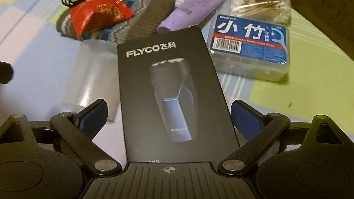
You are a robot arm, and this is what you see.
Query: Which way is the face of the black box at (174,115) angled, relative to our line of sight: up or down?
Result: up
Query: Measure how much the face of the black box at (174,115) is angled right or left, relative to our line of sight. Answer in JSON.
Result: {"direction": "left", "degrees": 8}
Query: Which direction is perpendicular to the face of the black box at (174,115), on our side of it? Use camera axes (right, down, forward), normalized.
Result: [-0.13, -0.39, -0.91]
